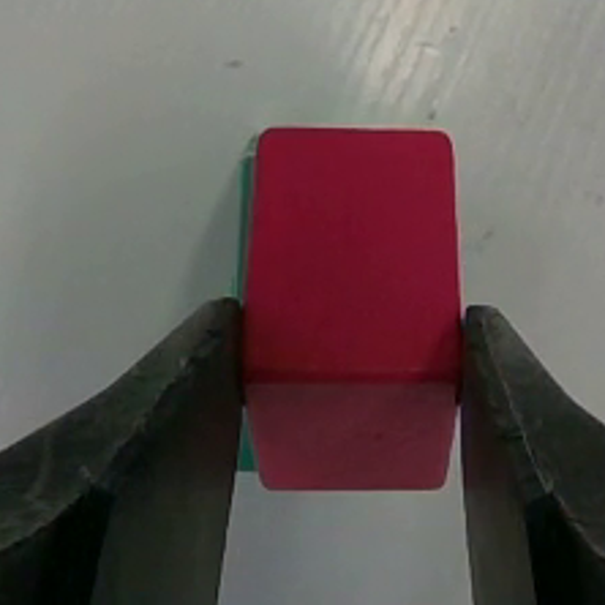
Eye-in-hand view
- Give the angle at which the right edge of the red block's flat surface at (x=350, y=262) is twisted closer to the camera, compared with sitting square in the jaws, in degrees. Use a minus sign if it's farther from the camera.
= -3
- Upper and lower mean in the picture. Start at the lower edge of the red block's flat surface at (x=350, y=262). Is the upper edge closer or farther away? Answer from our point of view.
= Farther away.
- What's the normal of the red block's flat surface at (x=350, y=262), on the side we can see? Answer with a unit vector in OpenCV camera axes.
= x=-0.02, y=-0.46, z=-0.89
